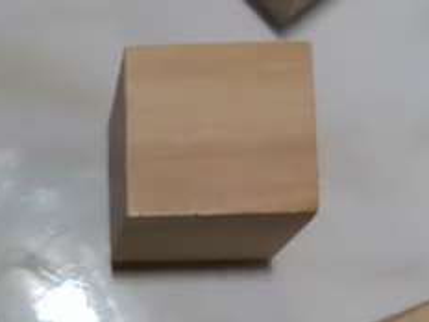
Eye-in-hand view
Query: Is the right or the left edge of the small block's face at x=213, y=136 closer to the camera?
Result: Left.
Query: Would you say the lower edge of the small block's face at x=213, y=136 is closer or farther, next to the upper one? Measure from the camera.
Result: Closer.
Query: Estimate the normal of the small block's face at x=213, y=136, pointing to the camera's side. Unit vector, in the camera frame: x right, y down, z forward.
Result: x=0.19, y=-0.32, z=-0.93
